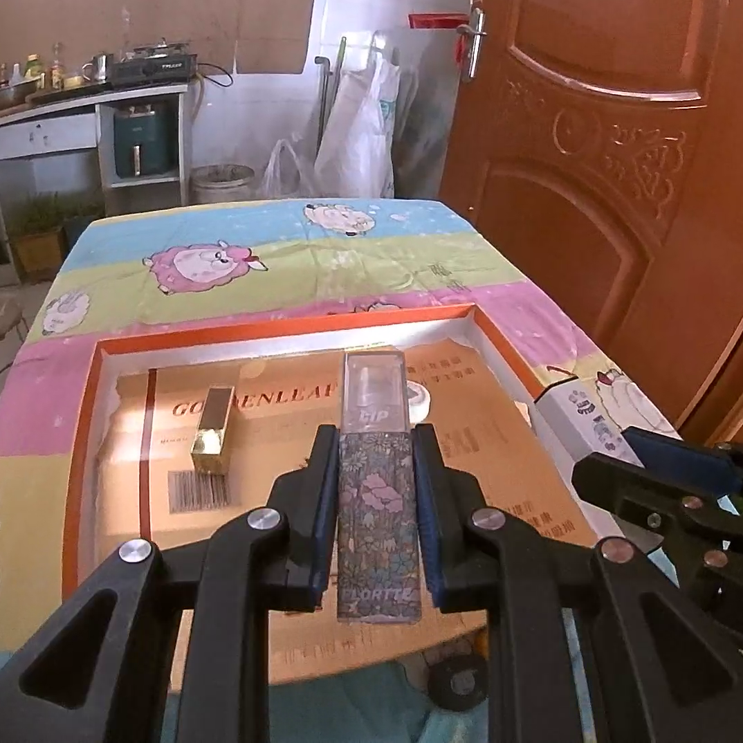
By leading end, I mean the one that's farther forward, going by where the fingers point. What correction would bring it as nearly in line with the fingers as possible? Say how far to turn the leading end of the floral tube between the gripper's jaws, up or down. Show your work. Ends: upper x=377, y=351; lower x=381, y=624
Axis, lower to upper (right, down, forward): x=0.00, y=-0.84, z=0.54
Fingers: x=0.00, y=-0.36, z=0.93
Result: turn it down by 36°
